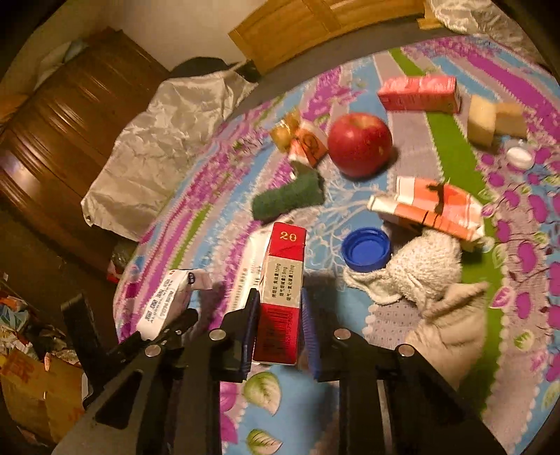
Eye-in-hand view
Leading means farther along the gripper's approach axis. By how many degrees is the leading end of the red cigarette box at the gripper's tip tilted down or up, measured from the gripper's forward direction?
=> Up by 40 deg
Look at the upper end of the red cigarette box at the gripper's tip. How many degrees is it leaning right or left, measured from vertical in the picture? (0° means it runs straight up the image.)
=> Right by 7 deg
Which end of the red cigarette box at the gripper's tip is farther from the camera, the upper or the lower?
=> Upper
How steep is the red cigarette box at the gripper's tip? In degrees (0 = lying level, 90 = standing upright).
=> 0 deg
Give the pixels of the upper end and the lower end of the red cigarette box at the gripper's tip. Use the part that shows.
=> <290, 223> and <273, 364>
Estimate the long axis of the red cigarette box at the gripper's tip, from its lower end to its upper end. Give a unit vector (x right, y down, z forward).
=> [0.11, -0.79, 0.61]
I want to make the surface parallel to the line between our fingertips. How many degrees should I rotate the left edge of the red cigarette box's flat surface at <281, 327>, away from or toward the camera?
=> Turn it away from the camera by 8 deg
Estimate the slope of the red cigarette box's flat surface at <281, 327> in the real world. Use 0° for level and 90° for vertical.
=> 43 deg
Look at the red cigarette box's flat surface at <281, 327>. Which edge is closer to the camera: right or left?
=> Left
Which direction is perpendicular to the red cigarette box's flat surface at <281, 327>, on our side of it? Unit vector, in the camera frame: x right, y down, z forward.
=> [0.14, -0.54, -0.83]
